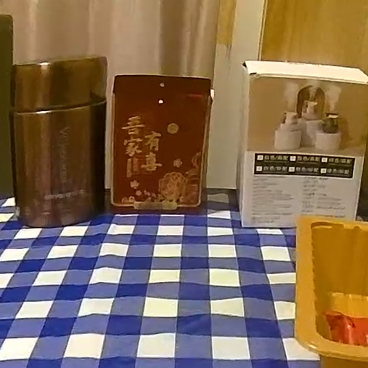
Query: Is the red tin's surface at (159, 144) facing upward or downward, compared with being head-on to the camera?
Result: down
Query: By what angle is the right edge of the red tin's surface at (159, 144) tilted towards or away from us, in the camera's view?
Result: towards by 4°
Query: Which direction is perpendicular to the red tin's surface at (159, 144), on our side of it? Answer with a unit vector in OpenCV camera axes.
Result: x=-0.03, y=0.31, z=-0.95
